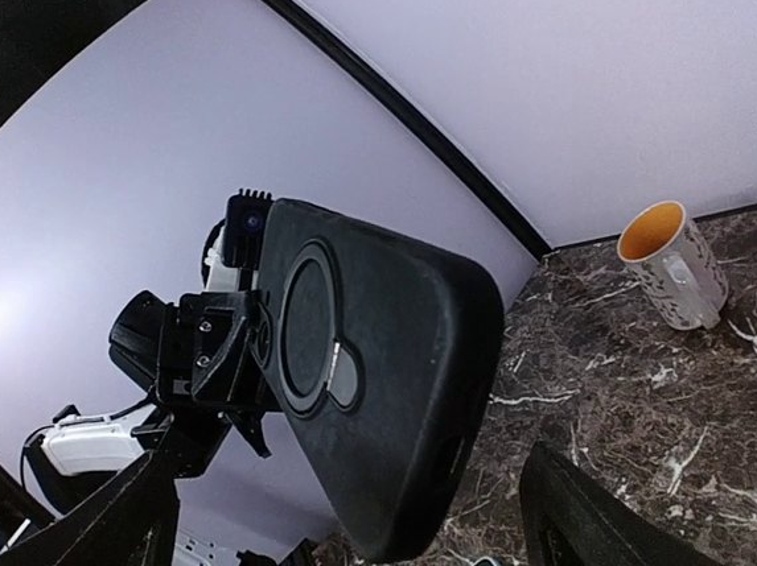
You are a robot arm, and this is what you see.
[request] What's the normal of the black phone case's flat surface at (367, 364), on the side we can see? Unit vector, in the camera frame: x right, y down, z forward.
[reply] (-0.88, -0.11, -0.47)
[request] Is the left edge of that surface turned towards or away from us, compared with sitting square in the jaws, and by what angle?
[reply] 65 deg away from us
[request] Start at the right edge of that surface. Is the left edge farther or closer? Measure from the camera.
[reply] farther
